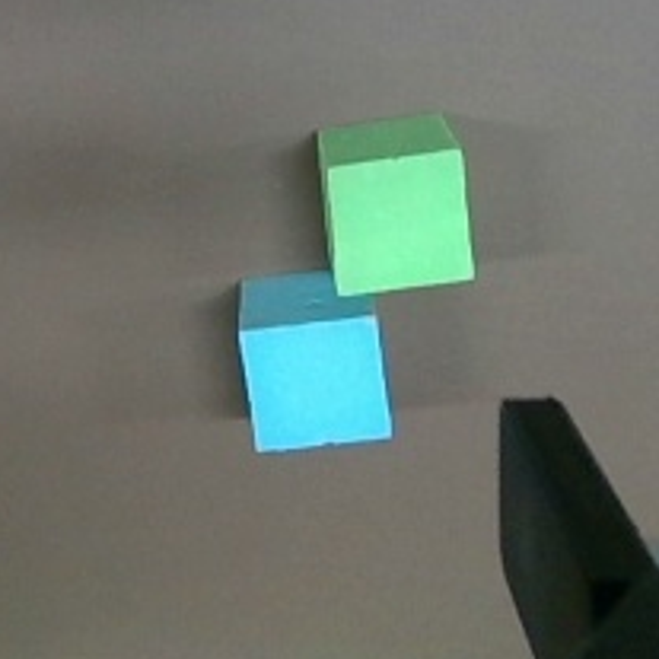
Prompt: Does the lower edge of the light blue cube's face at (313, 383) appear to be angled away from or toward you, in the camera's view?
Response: Away.

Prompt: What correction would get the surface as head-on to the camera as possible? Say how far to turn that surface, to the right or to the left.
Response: Turn it left by 1°.

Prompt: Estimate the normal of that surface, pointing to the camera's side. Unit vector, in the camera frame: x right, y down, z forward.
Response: [0.03, 0.38, -0.92]

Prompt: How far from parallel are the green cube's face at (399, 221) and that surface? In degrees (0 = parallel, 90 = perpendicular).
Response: 1°.

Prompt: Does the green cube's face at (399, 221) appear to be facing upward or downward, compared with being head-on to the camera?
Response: Down.

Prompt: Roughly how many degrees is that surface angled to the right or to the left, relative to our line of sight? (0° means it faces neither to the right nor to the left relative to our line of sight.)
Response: Right by 7°.

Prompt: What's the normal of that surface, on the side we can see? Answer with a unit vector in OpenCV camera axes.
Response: [0.05, 0.38, -0.92]

